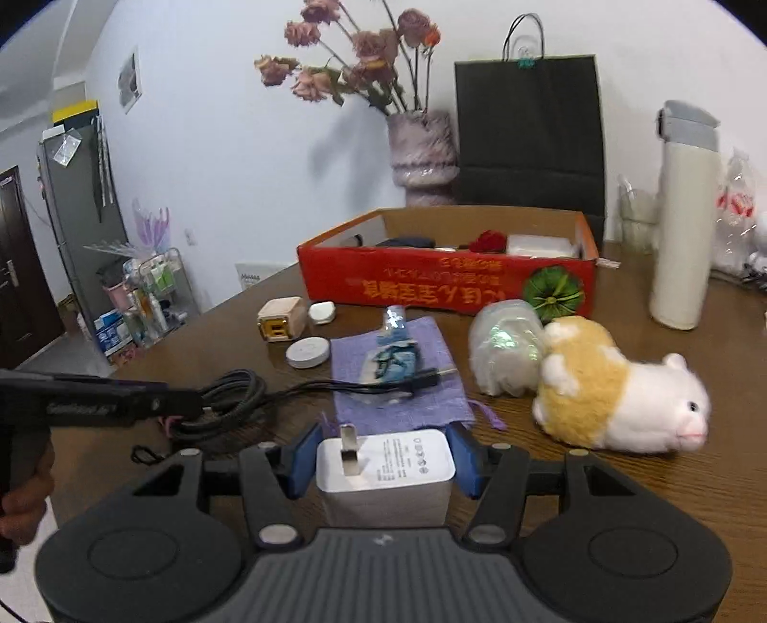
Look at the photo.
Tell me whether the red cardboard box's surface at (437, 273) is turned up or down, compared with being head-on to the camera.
Down
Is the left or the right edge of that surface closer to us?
Right
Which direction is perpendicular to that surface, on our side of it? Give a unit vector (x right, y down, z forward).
[-0.44, 0.49, -0.75]
